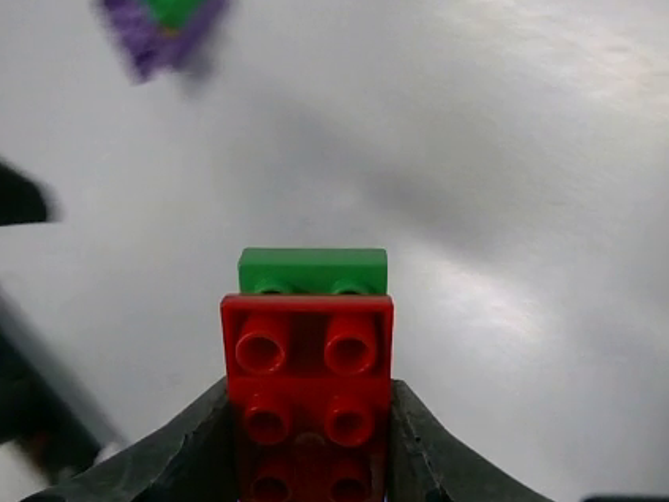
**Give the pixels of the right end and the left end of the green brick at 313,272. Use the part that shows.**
386,275 and 239,270

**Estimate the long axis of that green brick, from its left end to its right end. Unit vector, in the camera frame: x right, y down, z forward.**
[1.00, 0.02, -0.07]

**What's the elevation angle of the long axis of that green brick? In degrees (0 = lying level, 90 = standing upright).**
31°

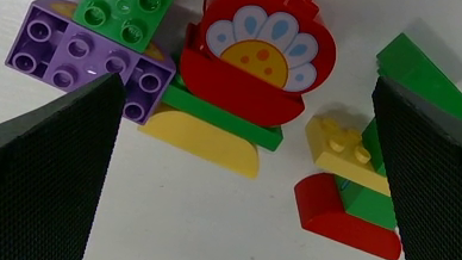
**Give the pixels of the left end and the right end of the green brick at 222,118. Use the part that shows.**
165,92 and 279,145

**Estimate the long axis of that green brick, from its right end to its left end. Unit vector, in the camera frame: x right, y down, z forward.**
[-0.87, -0.39, -0.30]

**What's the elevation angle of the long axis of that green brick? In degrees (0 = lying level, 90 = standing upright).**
1°

